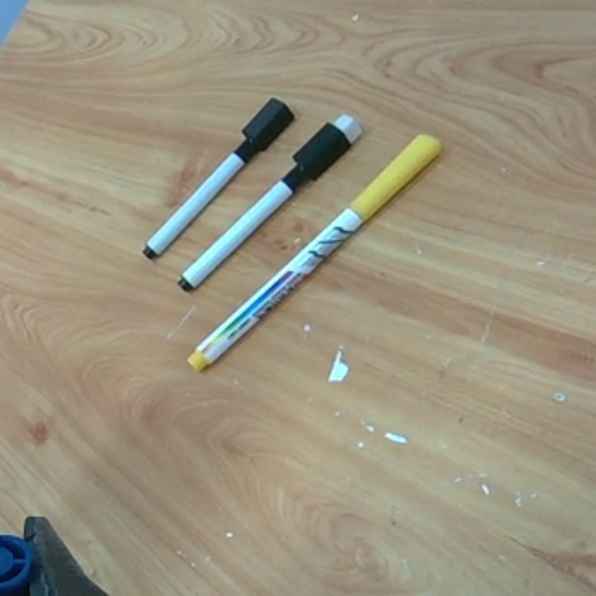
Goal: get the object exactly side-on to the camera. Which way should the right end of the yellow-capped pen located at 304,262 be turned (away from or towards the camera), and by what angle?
turn it 6 degrees towards the camera
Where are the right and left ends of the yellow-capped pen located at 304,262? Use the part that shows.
437,140 and 192,366
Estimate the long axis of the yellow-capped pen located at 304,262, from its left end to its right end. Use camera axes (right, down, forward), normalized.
[0.72, -0.69, 0.07]
